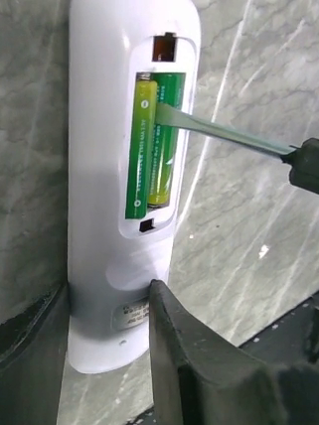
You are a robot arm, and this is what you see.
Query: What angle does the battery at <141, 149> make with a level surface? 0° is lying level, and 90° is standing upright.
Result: 0°
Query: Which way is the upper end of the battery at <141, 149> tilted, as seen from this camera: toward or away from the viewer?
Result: Toward
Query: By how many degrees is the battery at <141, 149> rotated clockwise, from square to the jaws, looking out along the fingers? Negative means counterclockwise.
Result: 4
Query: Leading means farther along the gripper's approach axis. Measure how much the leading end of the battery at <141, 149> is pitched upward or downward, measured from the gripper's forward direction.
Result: Up by 66°
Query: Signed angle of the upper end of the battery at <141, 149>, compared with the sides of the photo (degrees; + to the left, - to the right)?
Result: -5
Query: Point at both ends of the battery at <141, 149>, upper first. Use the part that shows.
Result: <147, 73> and <135, 219>
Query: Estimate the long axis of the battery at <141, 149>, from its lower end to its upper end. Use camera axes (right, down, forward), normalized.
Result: x=0.11, y=-0.92, z=-0.38
